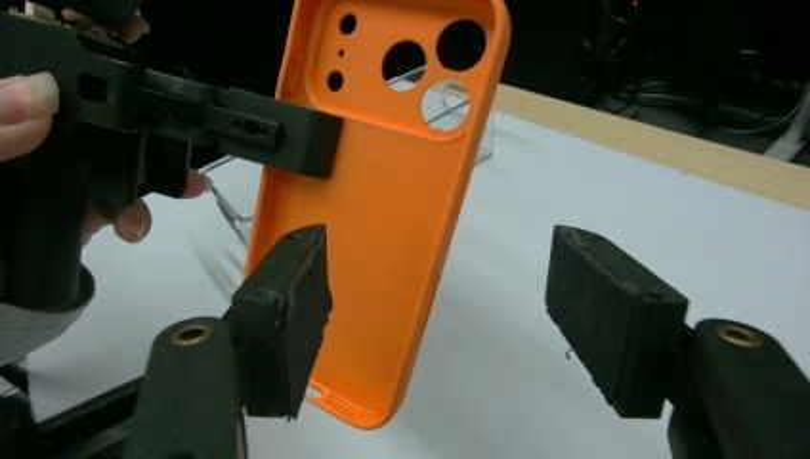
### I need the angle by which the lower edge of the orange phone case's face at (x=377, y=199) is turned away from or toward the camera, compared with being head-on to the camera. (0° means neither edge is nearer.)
1 degree away.

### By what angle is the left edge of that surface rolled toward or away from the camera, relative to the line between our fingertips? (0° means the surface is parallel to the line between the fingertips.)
24 degrees away.

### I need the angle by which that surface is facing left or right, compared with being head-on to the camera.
27 degrees left.

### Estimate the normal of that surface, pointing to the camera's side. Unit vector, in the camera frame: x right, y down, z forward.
(-0.39, 0.08, -0.92)

